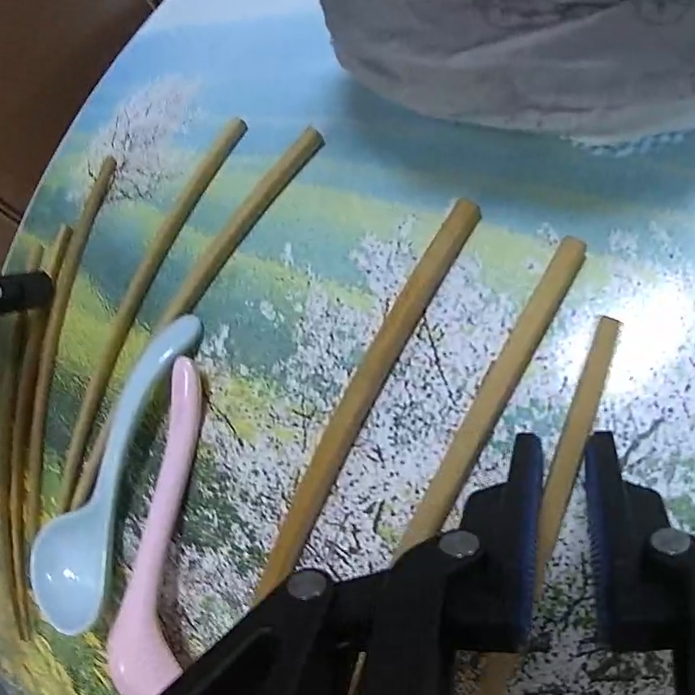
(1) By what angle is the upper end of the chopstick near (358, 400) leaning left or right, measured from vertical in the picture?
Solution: 28° right
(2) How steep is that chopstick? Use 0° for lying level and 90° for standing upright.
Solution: 0°
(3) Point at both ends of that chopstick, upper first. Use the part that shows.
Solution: (473, 203) and (263, 603)
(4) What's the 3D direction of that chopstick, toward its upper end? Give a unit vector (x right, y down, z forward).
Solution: (0.50, -0.86, 0.00)
